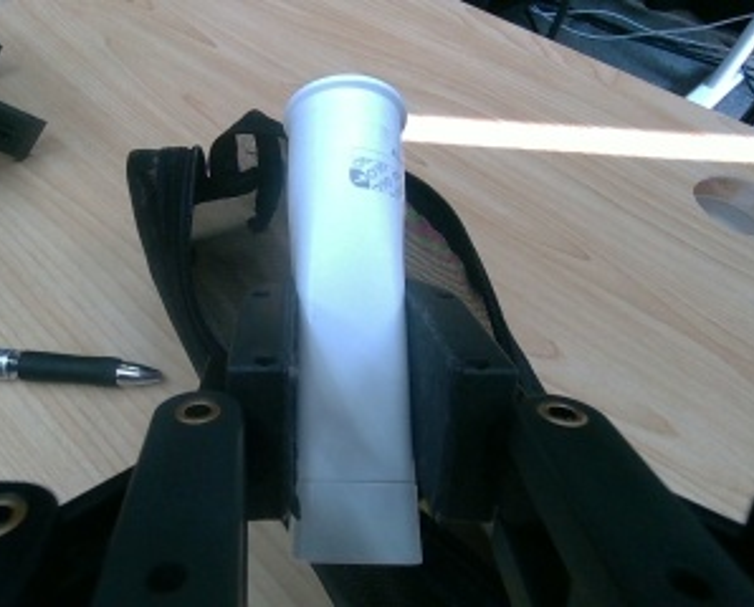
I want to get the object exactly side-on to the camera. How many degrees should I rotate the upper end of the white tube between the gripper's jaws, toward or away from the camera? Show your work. Ends: upper (342, 76); lower (360, 563)
Axis, lower to upper (right, down, forward): [-0.05, -0.96, 0.29]
Result: Turn it 19° toward the camera
